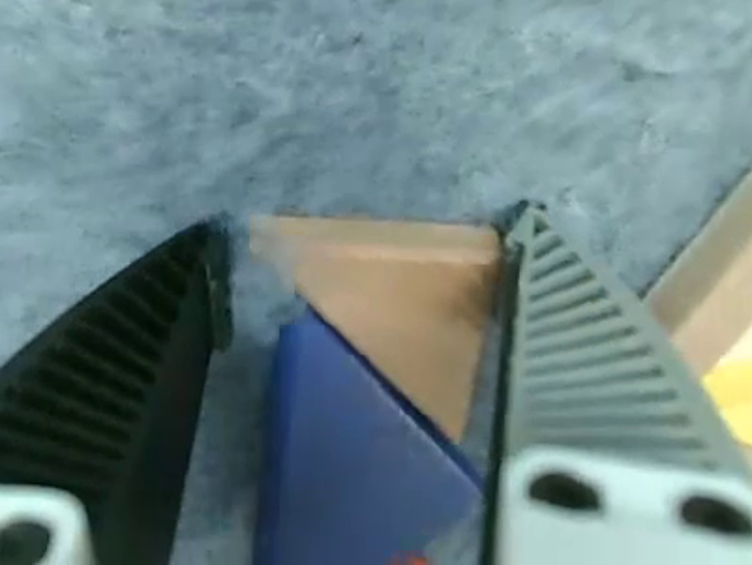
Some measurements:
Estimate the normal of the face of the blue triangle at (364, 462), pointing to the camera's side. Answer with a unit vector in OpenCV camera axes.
x=0.17, y=0.50, z=-0.85
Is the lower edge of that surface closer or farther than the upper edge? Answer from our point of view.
farther
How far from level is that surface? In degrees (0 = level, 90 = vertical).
7°
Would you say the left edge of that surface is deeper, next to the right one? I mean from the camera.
no
